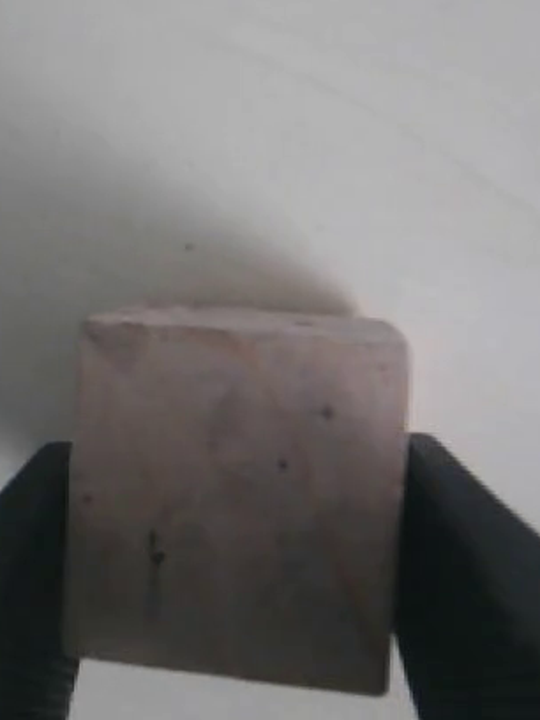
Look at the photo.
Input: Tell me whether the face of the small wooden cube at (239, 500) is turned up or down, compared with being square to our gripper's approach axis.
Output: Up.
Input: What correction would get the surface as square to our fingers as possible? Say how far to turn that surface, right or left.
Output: Turn it right by 7°.
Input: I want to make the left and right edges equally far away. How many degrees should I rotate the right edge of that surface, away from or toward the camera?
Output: Turn it away from the camera by 5°.
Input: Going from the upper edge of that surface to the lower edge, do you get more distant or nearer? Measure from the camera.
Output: More distant.
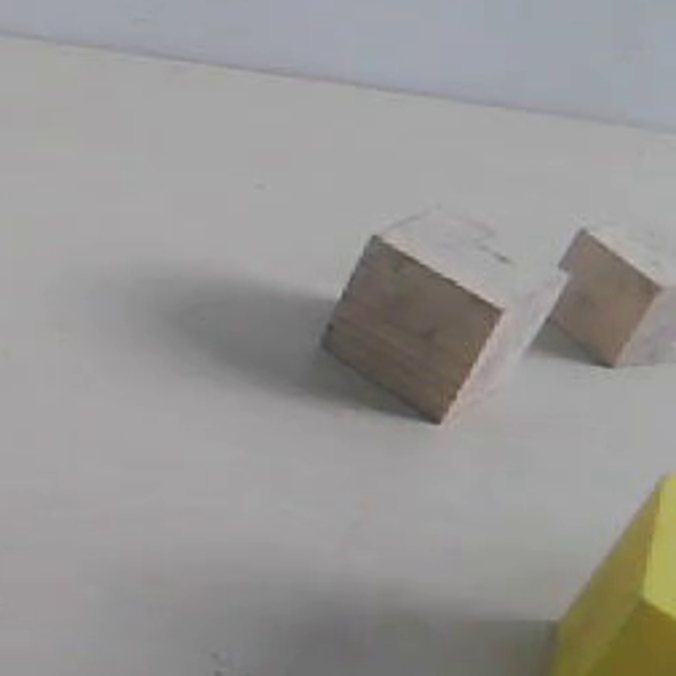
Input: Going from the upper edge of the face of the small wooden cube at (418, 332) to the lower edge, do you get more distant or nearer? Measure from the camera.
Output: More distant.
